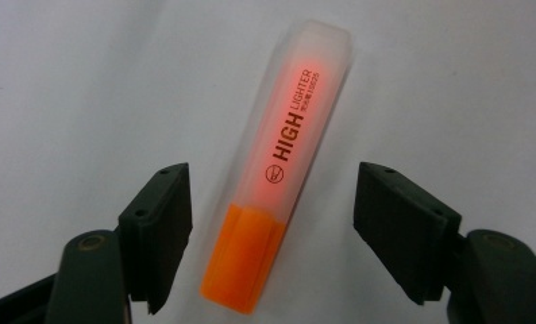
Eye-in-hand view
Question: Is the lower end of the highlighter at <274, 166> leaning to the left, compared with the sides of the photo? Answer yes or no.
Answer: yes

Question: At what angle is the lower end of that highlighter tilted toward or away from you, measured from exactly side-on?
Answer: 1 degree toward

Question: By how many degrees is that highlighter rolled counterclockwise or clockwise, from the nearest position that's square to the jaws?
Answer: 20 degrees CW

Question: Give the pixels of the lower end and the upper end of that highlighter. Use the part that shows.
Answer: <225, 306> and <324, 24>

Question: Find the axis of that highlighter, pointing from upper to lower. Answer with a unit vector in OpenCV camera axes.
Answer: (-0.33, 0.94, -0.03)

